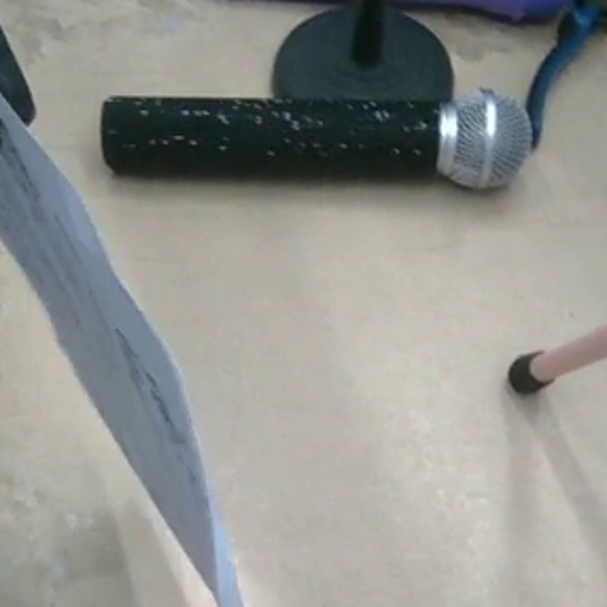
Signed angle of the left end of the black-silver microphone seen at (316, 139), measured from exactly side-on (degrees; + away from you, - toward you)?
2
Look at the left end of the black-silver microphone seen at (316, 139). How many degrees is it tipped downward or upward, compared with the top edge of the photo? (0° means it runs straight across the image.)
0°.
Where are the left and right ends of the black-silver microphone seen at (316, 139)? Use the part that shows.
(102, 138) and (532, 142)
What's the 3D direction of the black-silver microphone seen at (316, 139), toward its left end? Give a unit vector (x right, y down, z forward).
[-1.00, -0.02, 0.04]
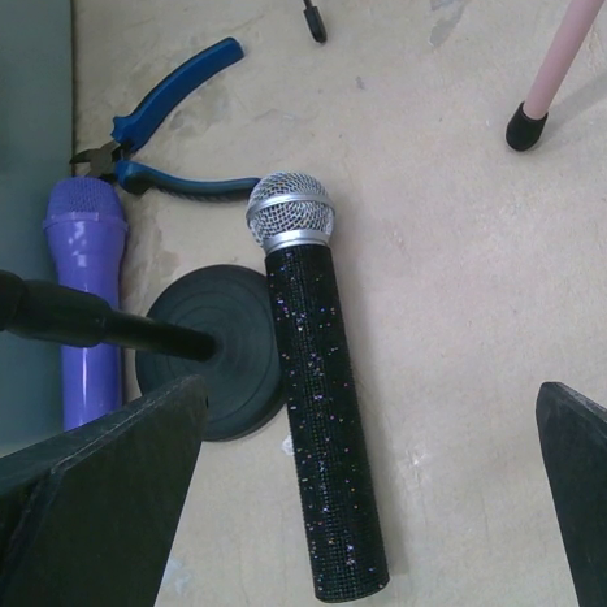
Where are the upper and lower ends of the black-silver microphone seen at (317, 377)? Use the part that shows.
(287, 172) and (351, 600)
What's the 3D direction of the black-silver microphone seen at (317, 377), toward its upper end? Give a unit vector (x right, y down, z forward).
[-0.14, -0.96, 0.23]
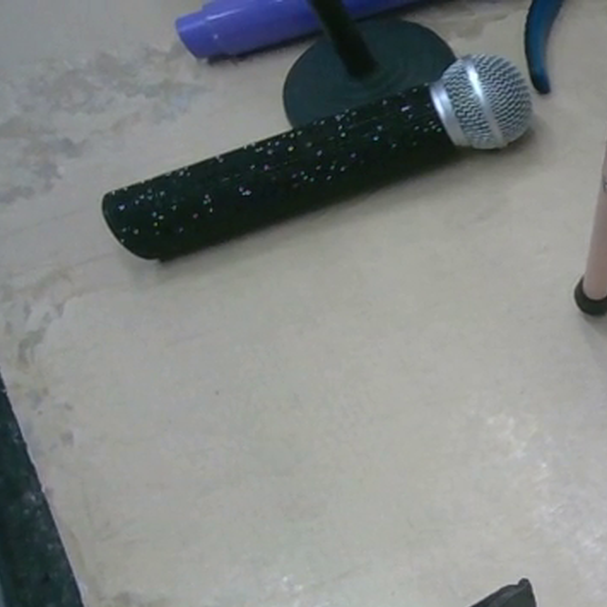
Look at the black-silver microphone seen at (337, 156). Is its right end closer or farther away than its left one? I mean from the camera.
Closer.
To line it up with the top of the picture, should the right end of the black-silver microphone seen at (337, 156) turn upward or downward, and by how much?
Turn it 21° down.
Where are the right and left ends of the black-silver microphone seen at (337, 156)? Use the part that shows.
(527, 84) and (116, 239)
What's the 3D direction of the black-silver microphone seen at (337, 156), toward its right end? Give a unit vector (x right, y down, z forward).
[0.85, -0.40, -0.34]
